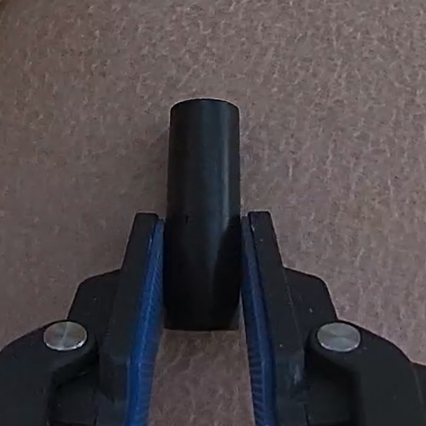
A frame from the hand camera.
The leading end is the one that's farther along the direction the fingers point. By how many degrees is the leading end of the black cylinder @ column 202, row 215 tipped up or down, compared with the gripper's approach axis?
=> up by 54 deg
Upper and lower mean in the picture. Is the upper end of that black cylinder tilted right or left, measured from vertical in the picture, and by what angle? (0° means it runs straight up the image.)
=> right by 2 deg
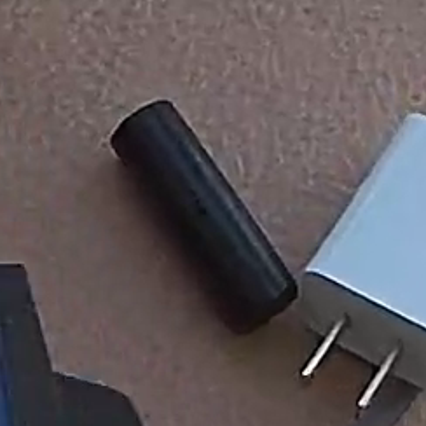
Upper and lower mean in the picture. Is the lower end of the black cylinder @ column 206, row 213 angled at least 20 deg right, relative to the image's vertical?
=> yes
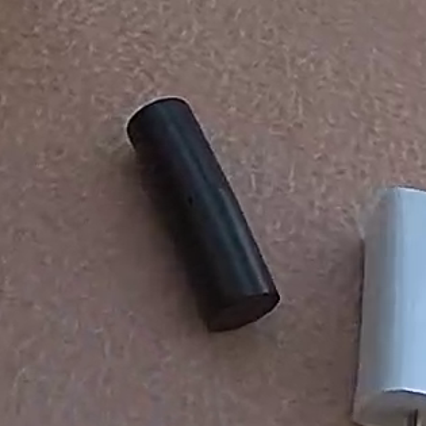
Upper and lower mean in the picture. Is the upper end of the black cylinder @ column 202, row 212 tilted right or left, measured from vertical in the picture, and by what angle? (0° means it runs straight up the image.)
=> left by 22 deg
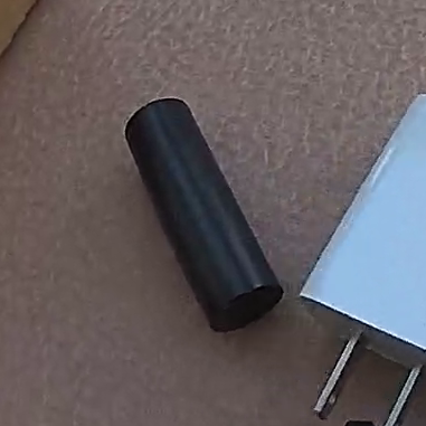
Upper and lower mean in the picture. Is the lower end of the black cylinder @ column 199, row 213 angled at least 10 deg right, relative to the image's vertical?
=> yes
